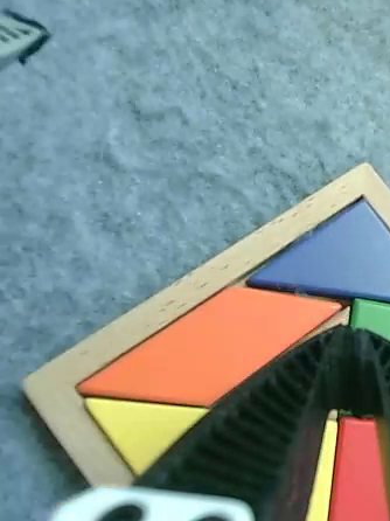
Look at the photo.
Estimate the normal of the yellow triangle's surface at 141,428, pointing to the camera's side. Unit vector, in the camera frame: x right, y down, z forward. x=-0.04, y=-0.29, z=-0.96
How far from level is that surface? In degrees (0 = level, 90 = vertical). 2 degrees.
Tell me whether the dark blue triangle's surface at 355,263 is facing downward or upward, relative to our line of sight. Up.
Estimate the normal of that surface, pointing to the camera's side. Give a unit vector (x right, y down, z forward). x=-0.06, y=-0.29, z=-0.96
